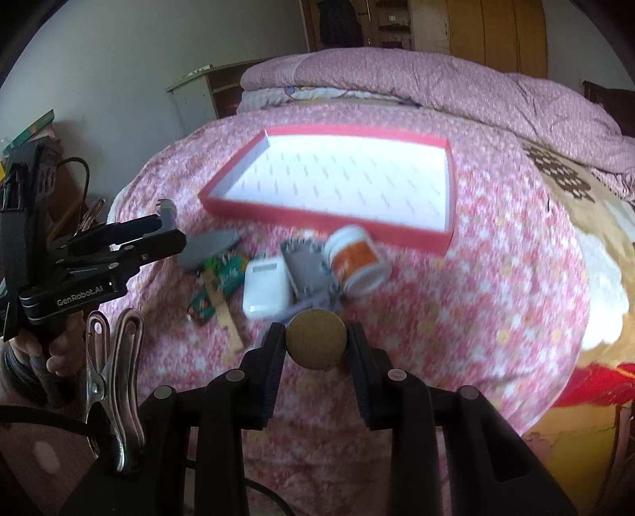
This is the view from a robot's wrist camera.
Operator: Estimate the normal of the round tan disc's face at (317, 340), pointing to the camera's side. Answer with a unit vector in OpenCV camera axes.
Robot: (-0.03, -0.29, -0.96)
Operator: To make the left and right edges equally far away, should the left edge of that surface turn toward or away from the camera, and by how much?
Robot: Turn it 2° toward the camera.
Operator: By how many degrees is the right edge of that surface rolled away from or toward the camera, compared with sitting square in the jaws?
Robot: 2° toward.
